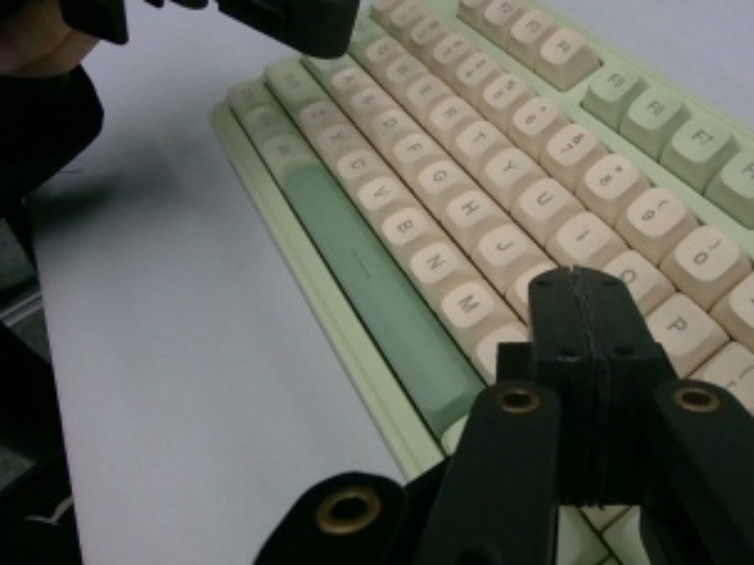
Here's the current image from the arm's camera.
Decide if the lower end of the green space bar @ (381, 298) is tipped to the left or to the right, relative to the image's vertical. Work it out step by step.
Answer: Ends: lower (463, 418); upper (295, 171)
Result: right
